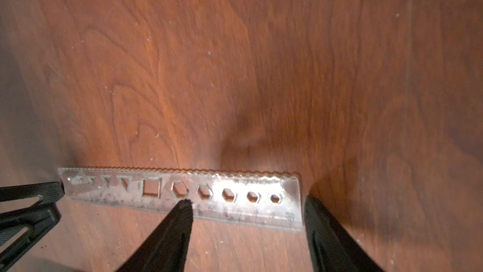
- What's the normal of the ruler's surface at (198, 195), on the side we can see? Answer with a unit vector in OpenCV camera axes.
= (-0.35, 0.35, -0.87)
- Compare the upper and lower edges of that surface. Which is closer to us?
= upper
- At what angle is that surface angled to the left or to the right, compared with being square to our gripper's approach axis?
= left by 18°
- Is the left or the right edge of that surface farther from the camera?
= left
